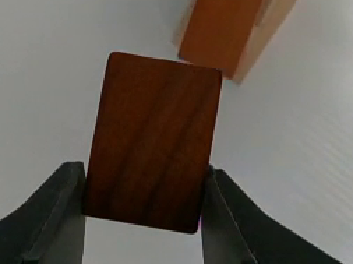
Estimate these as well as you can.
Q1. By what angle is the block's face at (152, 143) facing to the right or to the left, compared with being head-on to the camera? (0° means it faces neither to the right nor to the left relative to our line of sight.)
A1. 0 deg

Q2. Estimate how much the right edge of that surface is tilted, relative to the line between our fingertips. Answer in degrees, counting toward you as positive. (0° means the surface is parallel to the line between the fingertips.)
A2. 1

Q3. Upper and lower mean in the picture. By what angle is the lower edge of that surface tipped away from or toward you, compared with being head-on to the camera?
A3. toward by 2 deg

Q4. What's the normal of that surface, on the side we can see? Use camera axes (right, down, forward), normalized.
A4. x=0.04, y=-0.06, z=-1.00

